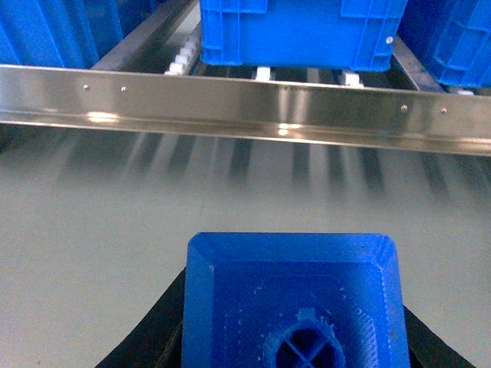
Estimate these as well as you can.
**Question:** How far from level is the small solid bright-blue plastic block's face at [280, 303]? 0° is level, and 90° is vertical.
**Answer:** 23°

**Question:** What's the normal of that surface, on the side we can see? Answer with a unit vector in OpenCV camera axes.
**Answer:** x=0.03, y=-0.26, z=-0.97

